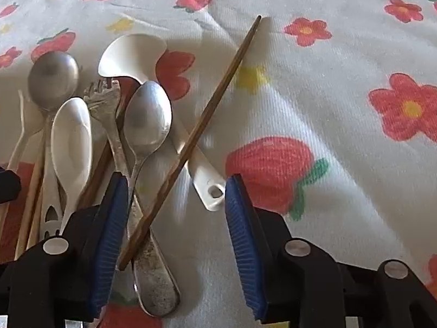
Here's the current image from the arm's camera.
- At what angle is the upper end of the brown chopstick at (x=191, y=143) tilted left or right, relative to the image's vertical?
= 29 deg right
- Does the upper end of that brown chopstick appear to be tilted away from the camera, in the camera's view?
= Yes
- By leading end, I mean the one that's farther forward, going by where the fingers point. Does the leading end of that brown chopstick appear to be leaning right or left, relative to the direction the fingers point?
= Right
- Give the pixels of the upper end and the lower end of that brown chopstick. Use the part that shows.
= (x=260, y=15) and (x=118, y=268)
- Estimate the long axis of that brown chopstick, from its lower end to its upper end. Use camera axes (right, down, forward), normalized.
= (0.39, -0.80, 0.47)
